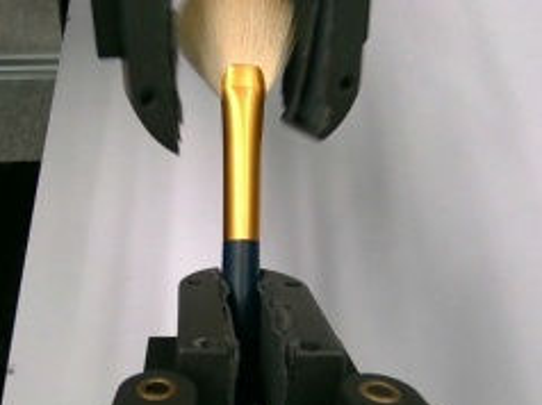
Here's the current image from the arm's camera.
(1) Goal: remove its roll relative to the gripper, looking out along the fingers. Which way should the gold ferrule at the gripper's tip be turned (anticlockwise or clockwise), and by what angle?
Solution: Turn it clockwise by 2 degrees.
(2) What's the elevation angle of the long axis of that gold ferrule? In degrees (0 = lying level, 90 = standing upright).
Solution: 41 degrees.
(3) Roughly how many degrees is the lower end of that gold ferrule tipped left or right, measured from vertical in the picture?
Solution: 0 degrees.
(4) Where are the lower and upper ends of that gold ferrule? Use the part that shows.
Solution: (242, 240) and (242, 66)
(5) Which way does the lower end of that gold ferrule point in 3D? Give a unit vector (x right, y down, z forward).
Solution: x=0.00, y=0.99, z=0.10
